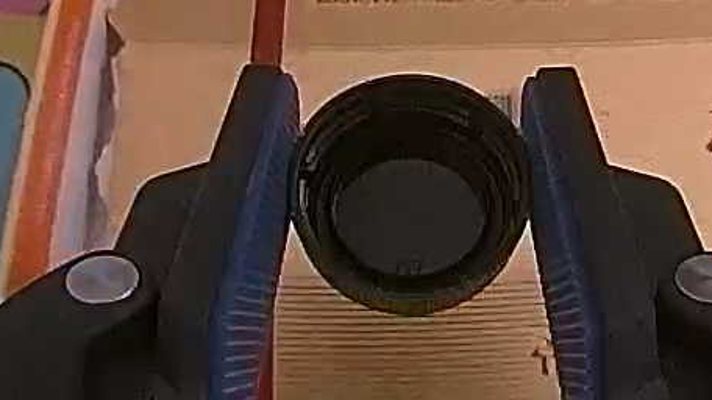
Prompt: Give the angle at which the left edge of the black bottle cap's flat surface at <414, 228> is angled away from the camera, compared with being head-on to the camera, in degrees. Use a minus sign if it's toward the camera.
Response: 1

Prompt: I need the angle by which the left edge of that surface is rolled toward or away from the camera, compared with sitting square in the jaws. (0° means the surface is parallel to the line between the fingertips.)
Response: 2 degrees away

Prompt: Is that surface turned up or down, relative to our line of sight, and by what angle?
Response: 13 degrees up

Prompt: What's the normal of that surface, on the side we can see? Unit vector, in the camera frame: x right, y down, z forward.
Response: [-0.07, -0.25, -0.97]

